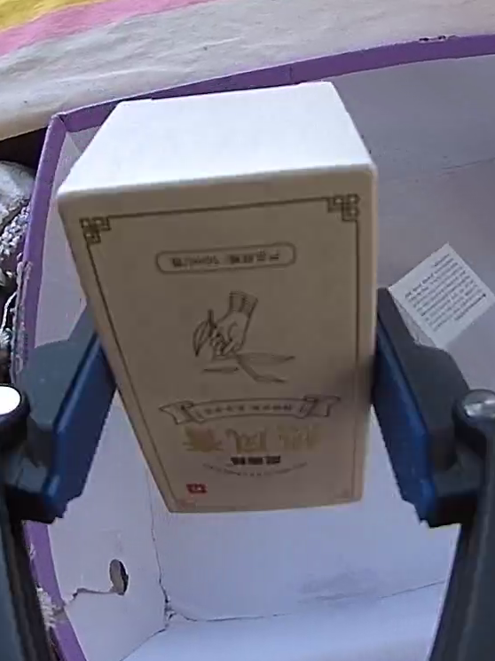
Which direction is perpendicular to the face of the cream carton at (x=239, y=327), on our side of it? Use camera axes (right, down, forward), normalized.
x=0.00, y=0.62, z=-0.78
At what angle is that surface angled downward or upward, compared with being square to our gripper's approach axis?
5 degrees down
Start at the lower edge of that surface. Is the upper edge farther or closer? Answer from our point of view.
closer
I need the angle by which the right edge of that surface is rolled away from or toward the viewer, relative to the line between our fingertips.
0 degrees
